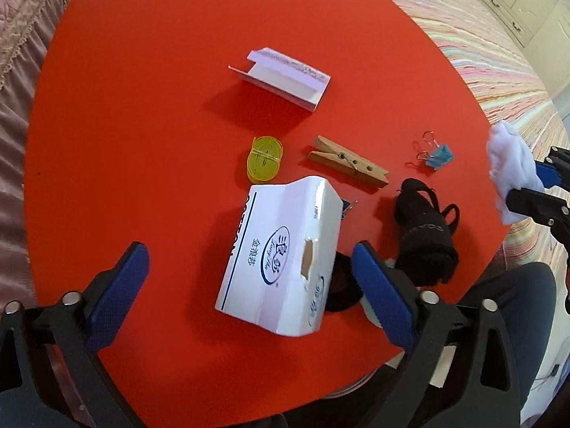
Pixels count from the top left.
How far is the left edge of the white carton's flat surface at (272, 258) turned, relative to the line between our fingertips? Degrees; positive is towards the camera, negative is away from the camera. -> -43
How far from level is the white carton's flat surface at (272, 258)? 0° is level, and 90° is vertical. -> 48 deg
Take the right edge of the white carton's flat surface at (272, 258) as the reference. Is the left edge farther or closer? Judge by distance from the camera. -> farther
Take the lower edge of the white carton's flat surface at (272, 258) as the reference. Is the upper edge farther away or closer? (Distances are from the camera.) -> farther away
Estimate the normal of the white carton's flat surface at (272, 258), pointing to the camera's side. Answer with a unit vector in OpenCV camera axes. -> (-0.57, -0.34, -0.74)
